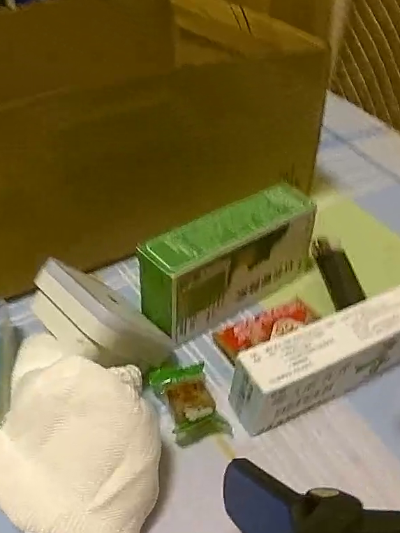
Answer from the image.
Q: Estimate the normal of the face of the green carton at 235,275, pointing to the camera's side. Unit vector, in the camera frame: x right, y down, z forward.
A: x=0.64, y=0.48, z=-0.60
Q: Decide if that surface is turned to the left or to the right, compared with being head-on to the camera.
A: Right
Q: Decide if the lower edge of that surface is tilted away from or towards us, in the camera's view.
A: Away
